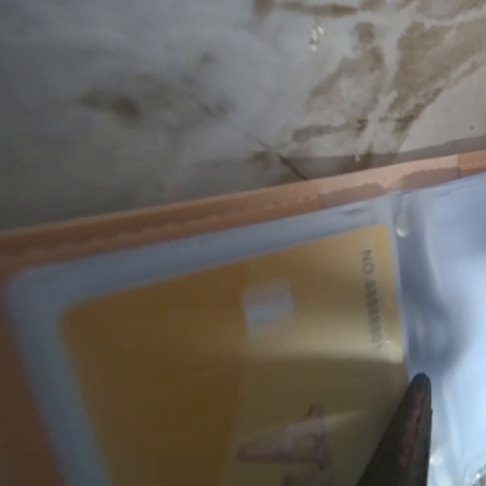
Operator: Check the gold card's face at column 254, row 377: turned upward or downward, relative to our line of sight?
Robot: downward
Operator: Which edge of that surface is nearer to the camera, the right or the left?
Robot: the left edge
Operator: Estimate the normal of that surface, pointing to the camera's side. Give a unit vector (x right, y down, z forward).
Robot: (0.08, 0.14, -0.99)
